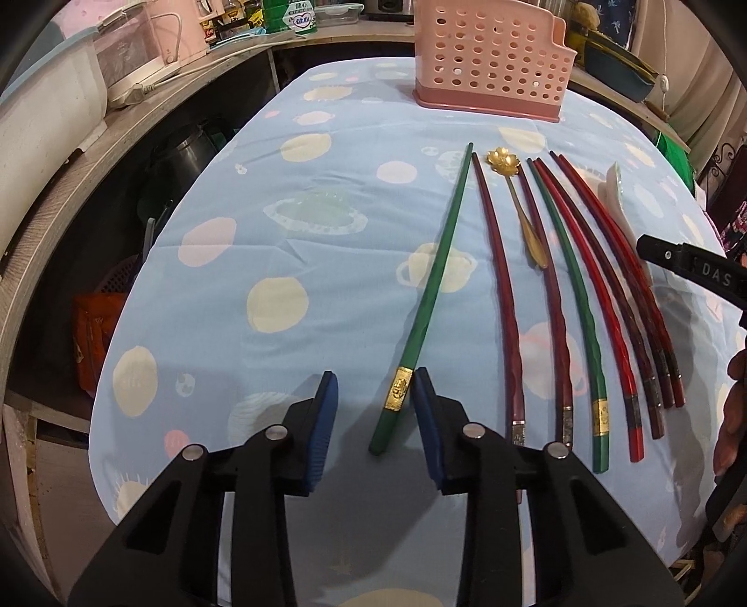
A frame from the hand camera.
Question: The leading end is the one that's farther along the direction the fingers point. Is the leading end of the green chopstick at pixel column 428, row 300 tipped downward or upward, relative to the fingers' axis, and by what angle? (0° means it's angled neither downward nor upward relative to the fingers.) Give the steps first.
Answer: Ends: upper column 471, row 142; lower column 374, row 455
Axis, lower to upper (right, down, forward): x=0.35, y=-0.83, z=0.43
Fingers: x=-0.01, y=-0.27, z=0.96
Result: 48° up

